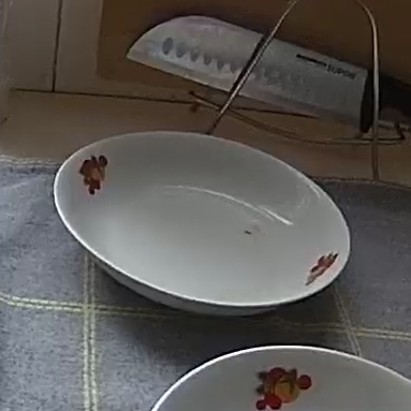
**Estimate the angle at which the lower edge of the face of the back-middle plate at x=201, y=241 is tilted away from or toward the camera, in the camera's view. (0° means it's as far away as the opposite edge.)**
Toward the camera by 53 degrees.

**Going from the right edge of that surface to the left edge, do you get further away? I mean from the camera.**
No.

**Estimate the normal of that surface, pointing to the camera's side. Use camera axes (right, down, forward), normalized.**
(0.18, -0.81, -0.55)

